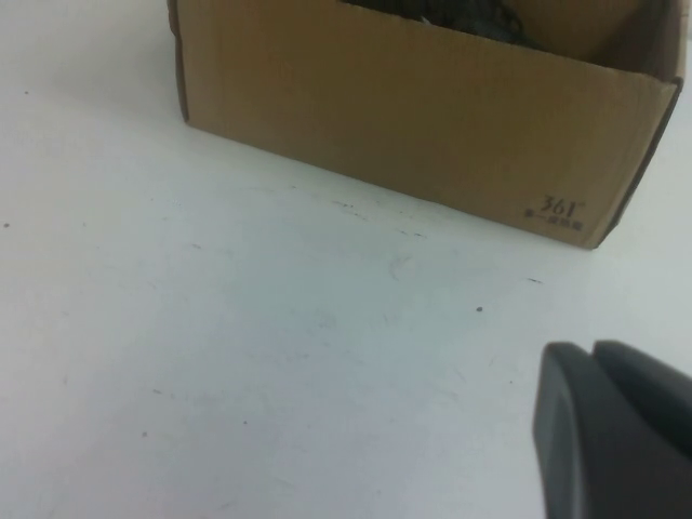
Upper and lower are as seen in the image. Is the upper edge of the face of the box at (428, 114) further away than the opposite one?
no
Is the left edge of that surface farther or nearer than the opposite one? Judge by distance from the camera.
farther
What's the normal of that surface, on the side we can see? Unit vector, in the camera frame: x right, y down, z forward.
x=-0.36, y=0.64, z=-0.68
